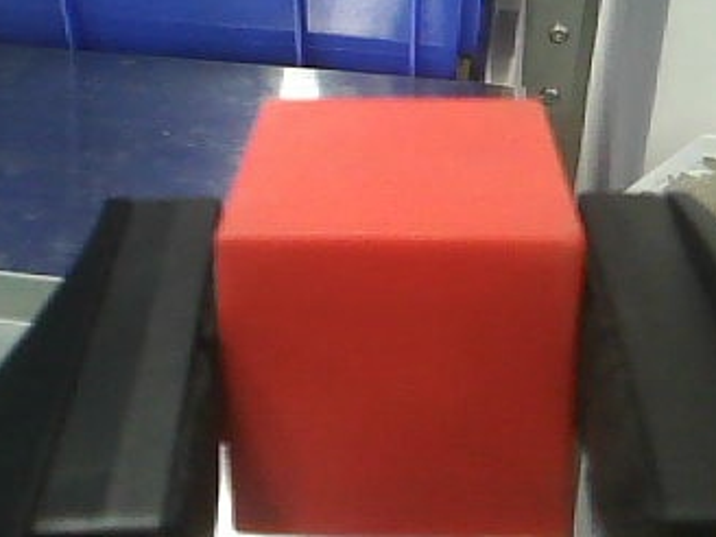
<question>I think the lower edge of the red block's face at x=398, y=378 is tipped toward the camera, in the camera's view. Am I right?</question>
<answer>No</answer>
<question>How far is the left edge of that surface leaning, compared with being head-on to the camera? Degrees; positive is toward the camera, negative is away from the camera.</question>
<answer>4</answer>
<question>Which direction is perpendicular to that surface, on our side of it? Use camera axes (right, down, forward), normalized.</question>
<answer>[0.02, 0.58, -0.81]</answer>
